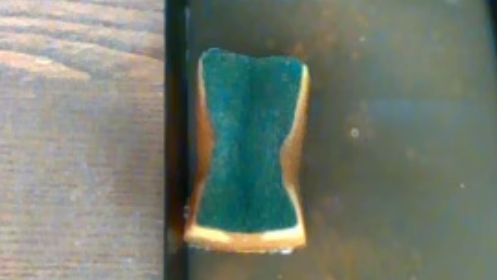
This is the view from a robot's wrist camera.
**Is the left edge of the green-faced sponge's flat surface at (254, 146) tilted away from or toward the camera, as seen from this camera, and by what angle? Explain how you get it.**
Normal (right, down, forward): [0.02, -0.37, -0.93]
Result: toward by 2 deg

